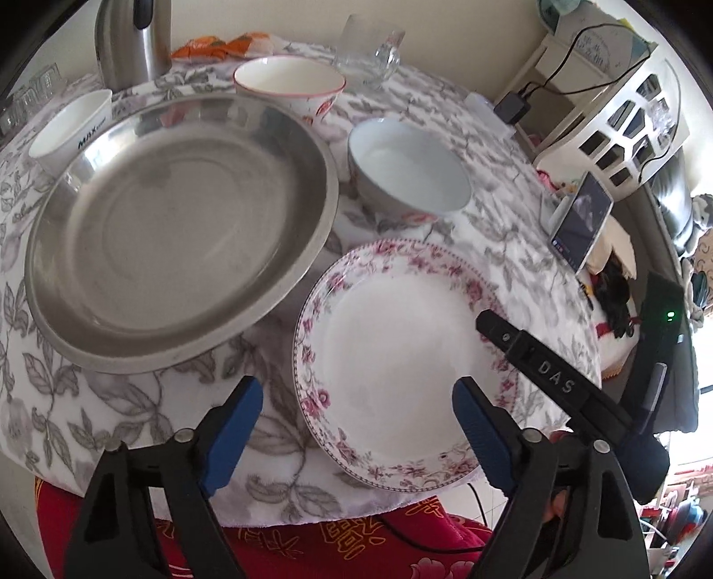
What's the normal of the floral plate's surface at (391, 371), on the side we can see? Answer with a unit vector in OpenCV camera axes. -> x=0.30, y=-0.36, z=-0.89
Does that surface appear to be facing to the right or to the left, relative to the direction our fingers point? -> to the right
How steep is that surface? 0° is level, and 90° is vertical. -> 0°
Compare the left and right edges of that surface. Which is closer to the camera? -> the left edge
